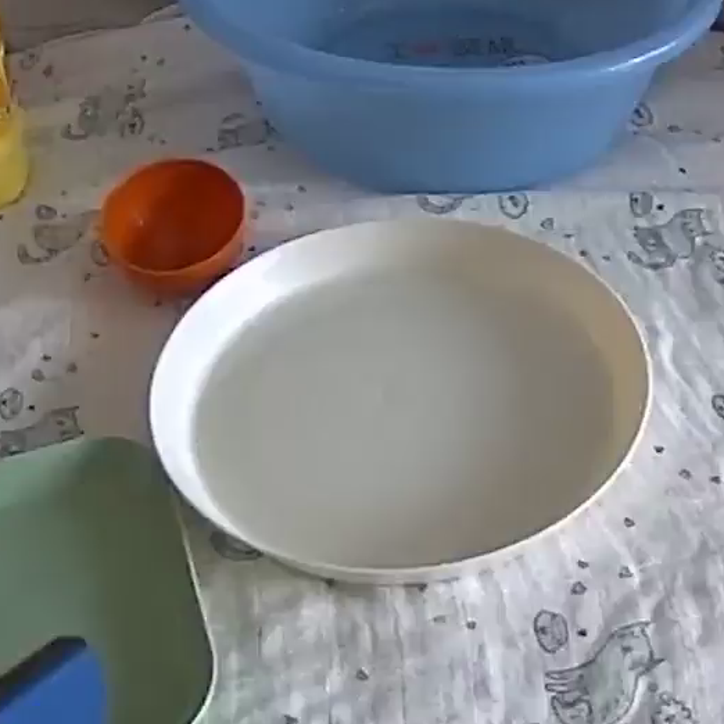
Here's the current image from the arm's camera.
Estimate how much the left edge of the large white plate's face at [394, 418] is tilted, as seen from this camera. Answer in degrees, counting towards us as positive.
-6
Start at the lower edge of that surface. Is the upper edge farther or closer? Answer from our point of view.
farther
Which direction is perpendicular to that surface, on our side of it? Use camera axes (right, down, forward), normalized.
x=-0.09, y=-0.72, z=-0.69
